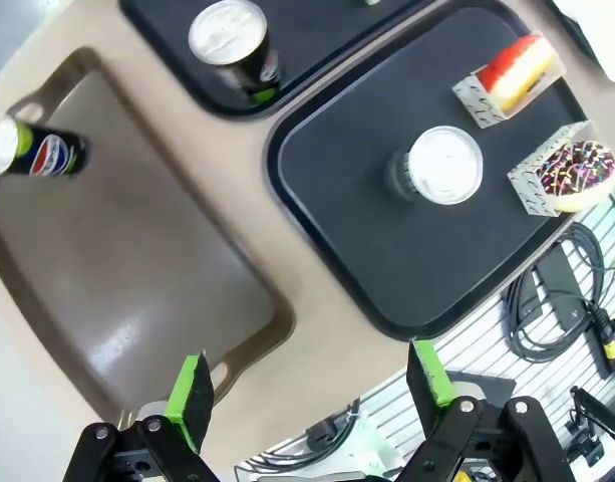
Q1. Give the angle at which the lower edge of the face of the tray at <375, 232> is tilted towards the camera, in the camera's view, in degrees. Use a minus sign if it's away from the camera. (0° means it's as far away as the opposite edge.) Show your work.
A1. Normal (right, down, forward): x=-0.01, y=0.13, z=-0.99
Result: -6

